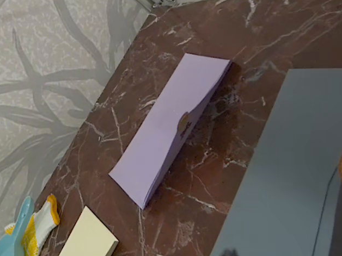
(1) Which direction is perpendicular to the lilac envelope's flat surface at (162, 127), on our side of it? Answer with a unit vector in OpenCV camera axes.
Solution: x=-0.67, y=-0.50, z=-0.56
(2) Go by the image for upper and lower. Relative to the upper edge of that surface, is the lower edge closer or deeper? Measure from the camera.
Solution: closer
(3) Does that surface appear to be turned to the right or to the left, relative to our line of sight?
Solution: left
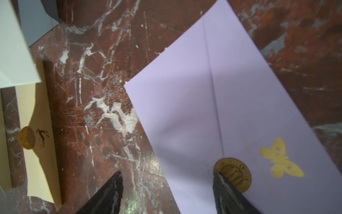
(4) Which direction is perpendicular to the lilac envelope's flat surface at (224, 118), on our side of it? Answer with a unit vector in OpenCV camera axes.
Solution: x=-0.36, y=0.04, z=-0.93
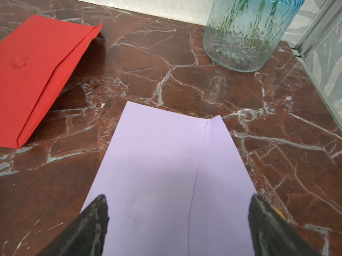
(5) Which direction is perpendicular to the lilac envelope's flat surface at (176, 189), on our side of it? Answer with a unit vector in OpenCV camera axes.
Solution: x=0.14, y=-0.52, z=-0.84
